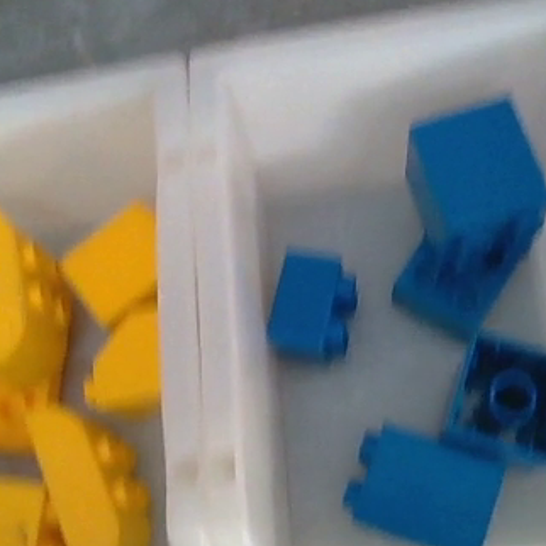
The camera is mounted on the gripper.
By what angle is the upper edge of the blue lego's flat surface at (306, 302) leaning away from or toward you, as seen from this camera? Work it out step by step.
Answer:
Normal (right, down, forward): x=-0.11, y=-0.36, z=-0.92
Result: away by 19 degrees
